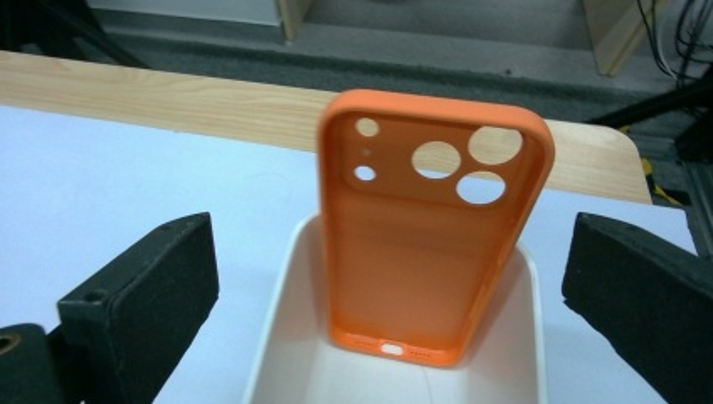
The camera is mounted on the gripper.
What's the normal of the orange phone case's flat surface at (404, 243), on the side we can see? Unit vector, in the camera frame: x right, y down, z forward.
x=-0.19, y=0.62, z=-0.76
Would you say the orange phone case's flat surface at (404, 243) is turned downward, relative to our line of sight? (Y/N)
Y
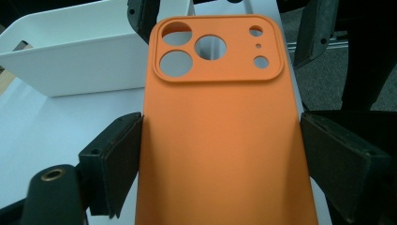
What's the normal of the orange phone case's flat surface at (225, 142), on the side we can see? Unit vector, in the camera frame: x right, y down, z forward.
x=-0.01, y=-0.36, z=-0.93
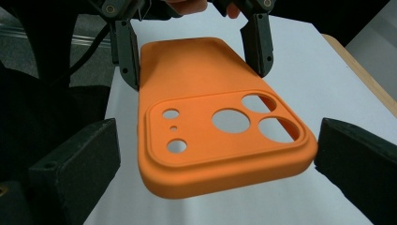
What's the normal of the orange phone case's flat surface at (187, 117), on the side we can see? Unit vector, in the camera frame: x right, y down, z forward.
x=0.01, y=-0.79, z=-0.62
